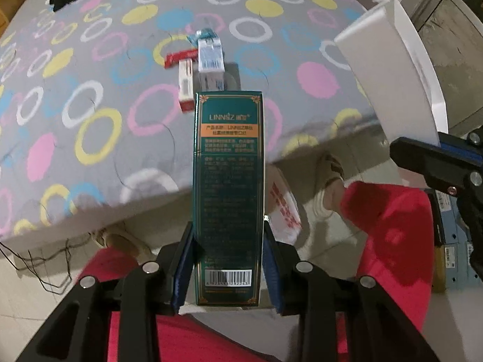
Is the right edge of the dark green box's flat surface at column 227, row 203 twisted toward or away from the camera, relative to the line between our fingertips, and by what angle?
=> away from the camera by 1 degree
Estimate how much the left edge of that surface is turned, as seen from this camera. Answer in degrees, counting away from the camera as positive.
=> -1
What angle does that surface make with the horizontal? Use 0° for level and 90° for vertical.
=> 15 degrees
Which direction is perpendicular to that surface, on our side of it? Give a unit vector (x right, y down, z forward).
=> [0.09, 0.00, -1.00]
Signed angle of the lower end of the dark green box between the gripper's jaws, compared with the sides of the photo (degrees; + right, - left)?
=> 2
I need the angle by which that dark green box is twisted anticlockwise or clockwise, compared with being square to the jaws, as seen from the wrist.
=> anticlockwise by 3 degrees
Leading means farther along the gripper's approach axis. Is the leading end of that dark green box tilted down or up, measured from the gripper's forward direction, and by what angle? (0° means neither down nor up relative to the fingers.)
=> up by 73 degrees
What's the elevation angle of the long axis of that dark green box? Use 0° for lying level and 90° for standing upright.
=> 15 degrees
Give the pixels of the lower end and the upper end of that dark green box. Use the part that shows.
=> column 233, row 306 and column 225, row 91
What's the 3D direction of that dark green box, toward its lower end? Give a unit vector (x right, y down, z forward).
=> [0.04, 1.00, 0.01]
